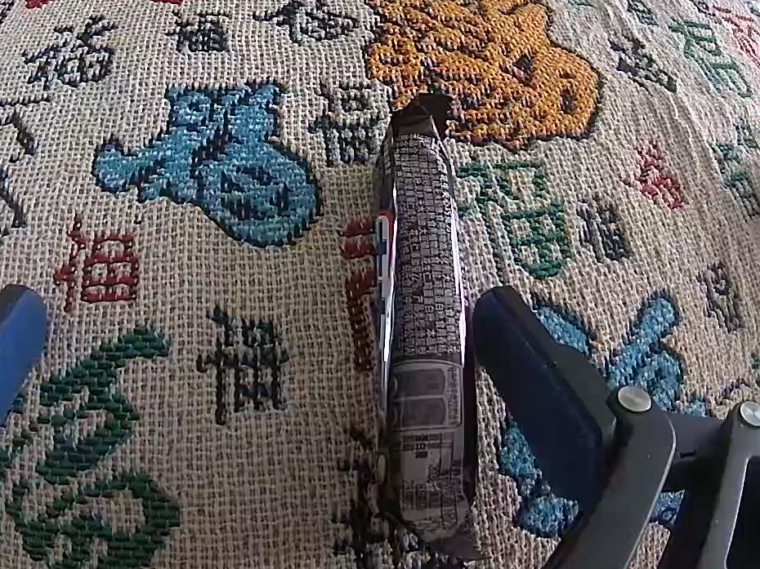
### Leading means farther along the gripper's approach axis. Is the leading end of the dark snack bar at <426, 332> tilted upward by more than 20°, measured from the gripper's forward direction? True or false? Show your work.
Ends: upper <402, 98>; lower <424, 563>
Axis, lower to upper (right, down, forward): [-0.04, -0.92, 0.38]
Fingers: [-0.23, -0.51, 0.83]
Result: true

